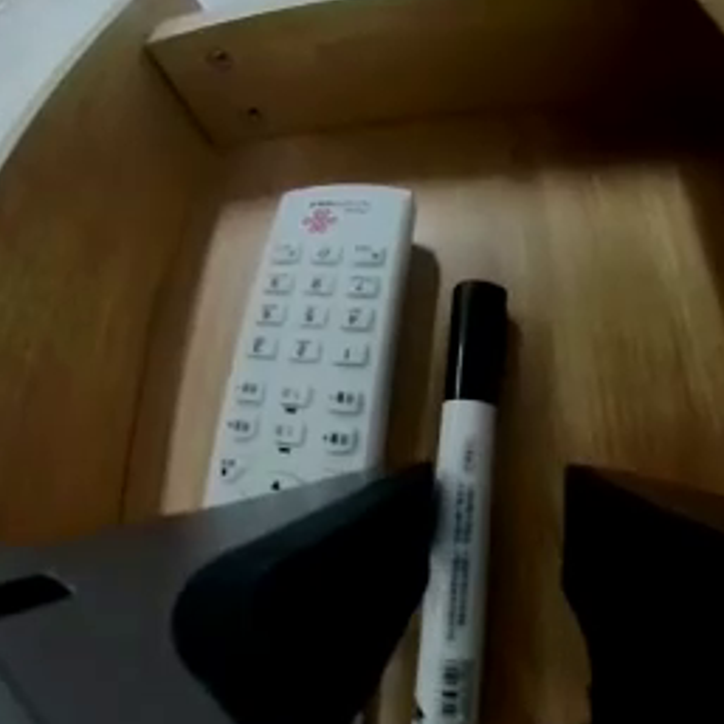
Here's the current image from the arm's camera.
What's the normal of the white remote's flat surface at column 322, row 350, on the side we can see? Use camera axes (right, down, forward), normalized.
[-0.25, -0.26, -0.93]
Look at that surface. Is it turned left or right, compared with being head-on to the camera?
left
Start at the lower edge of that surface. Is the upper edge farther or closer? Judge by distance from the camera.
farther
